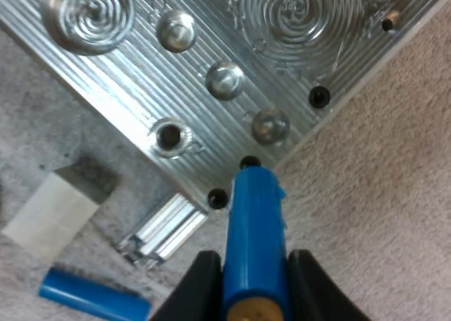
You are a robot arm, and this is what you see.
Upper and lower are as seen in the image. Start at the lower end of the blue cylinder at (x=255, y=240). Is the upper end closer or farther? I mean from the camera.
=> farther
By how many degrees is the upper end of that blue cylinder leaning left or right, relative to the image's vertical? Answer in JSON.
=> {"direction": "right", "degrees": 1}
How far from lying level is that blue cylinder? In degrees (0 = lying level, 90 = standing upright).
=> 73°
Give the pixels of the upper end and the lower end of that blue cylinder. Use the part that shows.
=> (x=256, y=166) and (x=254, y=319)
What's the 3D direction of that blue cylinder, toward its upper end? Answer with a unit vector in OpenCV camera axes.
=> [0.07, -0.39, 0.92]
